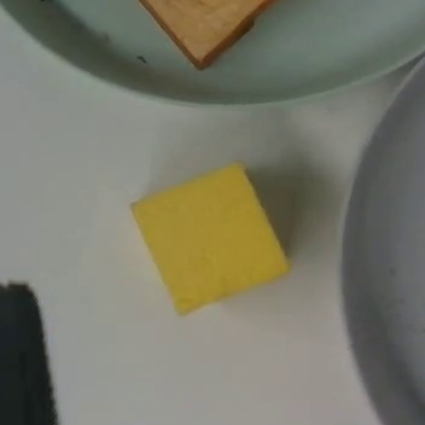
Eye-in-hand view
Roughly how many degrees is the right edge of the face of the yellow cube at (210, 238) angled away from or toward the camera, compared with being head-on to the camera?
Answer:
Away by 1 degree.
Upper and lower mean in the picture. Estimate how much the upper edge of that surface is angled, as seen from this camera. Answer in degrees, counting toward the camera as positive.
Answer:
-1
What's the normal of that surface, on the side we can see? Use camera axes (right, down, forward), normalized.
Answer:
(0.01, -0.05, -1.00)
